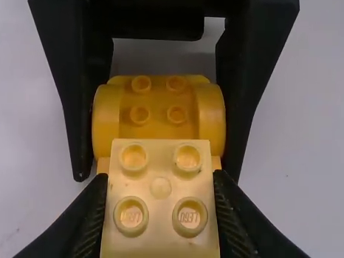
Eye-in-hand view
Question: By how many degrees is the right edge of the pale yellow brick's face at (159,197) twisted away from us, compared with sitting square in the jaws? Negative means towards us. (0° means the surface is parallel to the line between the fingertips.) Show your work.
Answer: Normal (right, down, forward): (0.02, -0.36, -0.93)
Line between the fingertips: (1.00, -0.01, 0.03)
Result: 0

